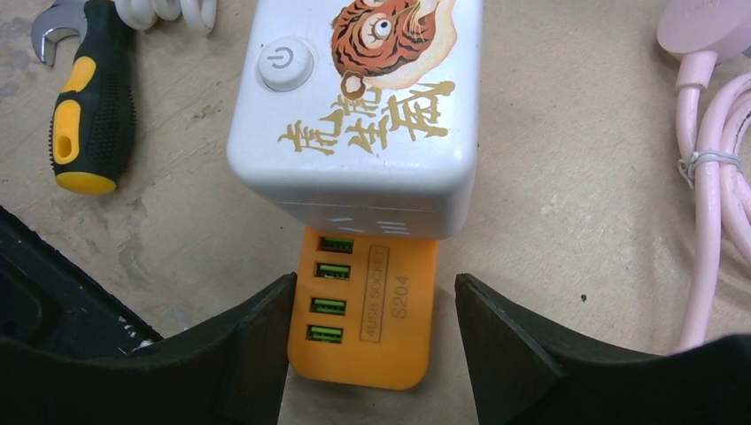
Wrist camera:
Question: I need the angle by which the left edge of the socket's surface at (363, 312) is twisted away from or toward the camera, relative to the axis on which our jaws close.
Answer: away by 4 degrees

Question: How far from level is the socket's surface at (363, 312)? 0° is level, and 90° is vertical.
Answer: 4 degrees

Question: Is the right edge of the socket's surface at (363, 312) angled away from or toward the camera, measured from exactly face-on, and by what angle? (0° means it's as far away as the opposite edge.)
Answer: toward by 7 degrees

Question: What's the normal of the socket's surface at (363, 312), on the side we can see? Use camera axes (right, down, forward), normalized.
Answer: [-0.09, -0.19, -0.98]

